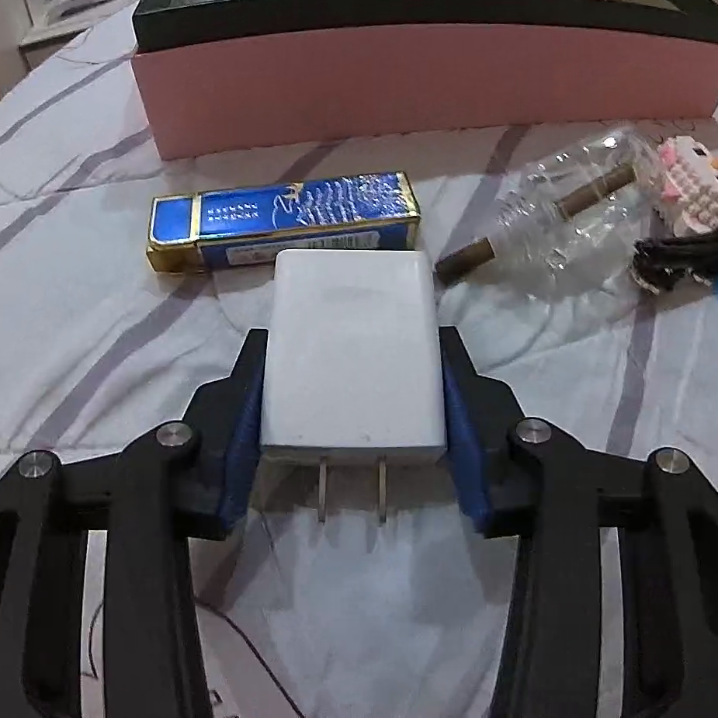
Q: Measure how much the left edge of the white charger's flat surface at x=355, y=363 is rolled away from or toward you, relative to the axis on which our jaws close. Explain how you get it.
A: Normal (right, down, forward): x=0.02, y=-0.39, z=-0.92
Line between the fingertips: x=1.00, y=0.00, z=0.04
Result: away by 1 deg
